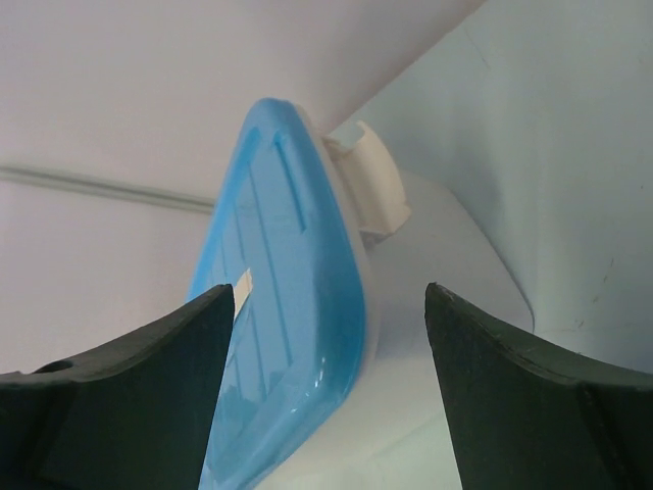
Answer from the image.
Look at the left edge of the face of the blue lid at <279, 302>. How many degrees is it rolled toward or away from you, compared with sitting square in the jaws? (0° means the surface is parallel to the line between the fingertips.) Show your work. Normal (right, down, forward): x=-0.87, y=-0.13, z=-0.48
Line between the fingertips: x=1.00, y=-0.01, z=-0.02
Result: away from me by 59°
